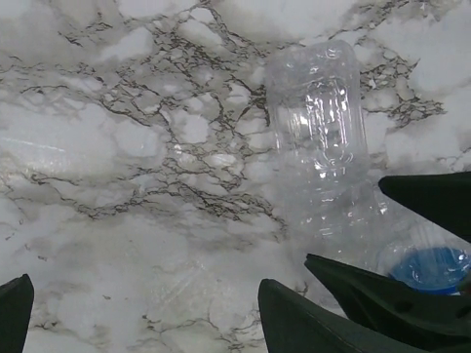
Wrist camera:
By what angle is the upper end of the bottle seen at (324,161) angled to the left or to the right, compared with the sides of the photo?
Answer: 5° to the left
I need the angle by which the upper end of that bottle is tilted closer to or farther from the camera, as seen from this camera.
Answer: 3° closer to the camera
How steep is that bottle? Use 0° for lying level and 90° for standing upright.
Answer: 0°
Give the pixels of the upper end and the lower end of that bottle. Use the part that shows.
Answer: (313,42) and (334,272)
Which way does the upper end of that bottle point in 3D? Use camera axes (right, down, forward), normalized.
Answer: (-0.14, -0.99, -0.05)
